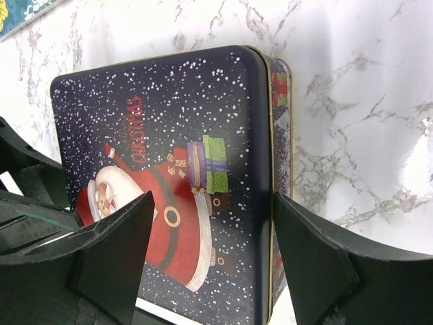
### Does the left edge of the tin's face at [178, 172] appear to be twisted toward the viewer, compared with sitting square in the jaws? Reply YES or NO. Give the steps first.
Normal (right, down, forward): (-0.49, 0.20, -0.85)
Line between the fingertips: (1.00, -0.01, 0.01)
Result: NO

